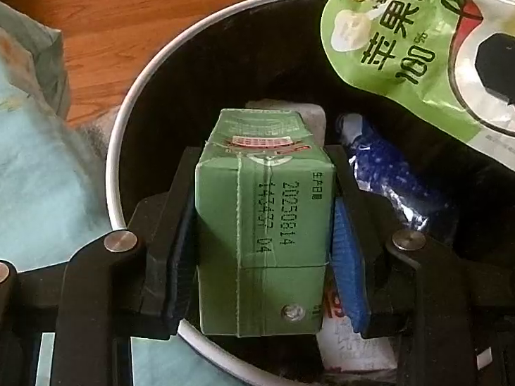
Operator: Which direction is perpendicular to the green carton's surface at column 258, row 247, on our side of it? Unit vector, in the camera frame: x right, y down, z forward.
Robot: [0.03, 0.34, -0.94]
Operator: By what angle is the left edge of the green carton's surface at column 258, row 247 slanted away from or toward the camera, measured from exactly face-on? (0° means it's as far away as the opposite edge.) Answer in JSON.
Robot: {"direction": "toward", "degrees": 2}
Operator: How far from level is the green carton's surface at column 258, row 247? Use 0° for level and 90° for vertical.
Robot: 46°
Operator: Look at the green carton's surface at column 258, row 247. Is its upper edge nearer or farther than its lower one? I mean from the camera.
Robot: nearer
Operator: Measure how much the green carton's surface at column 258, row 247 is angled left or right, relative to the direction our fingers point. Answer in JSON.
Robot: {"direction": "right", "degrees": 2}
